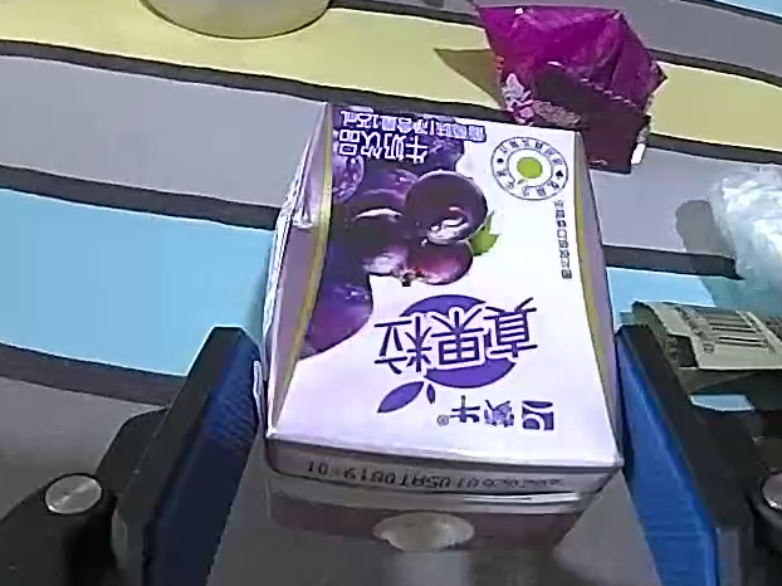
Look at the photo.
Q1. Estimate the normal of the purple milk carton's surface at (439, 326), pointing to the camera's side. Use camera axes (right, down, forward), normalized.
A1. [0.08, -0.58, -0.81]

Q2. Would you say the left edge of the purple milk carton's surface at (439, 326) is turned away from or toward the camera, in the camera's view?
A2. Toward

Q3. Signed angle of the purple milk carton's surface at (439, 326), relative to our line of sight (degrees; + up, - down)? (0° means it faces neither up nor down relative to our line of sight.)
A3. 33

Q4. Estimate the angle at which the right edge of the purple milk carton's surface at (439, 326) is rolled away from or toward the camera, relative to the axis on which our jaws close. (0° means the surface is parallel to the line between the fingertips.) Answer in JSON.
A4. {"direction": "away", "degrees": 6}

